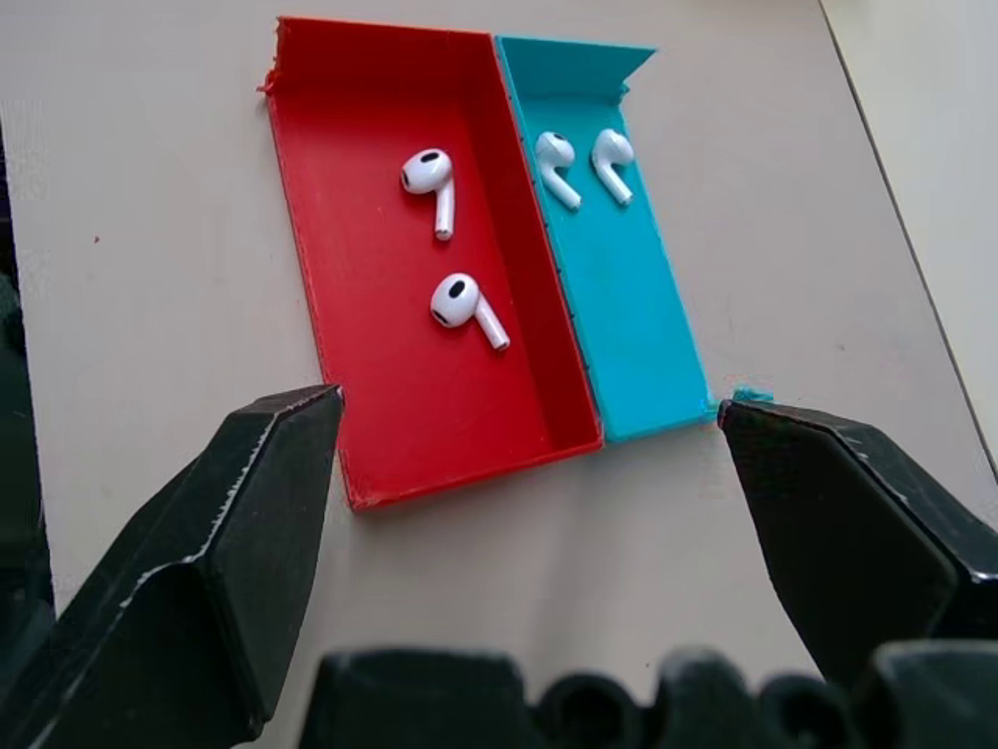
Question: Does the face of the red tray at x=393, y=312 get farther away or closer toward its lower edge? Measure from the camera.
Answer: closer

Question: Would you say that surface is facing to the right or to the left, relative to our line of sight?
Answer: right

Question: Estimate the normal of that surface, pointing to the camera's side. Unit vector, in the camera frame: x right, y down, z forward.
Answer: (0.35, -0.27, -0.90)

